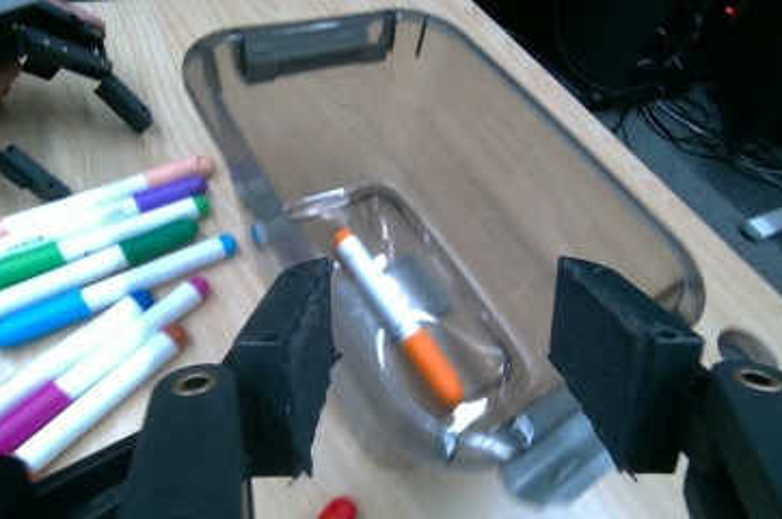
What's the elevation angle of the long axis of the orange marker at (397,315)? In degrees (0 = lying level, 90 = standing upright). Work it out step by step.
Ends: upper (337,232); lower (460,401)
Axis, lower to upper (right, down, forward): (-0.55, -0.71, 0.44)
Up: (0.18, -0.56, -0.81)
Result: 3°
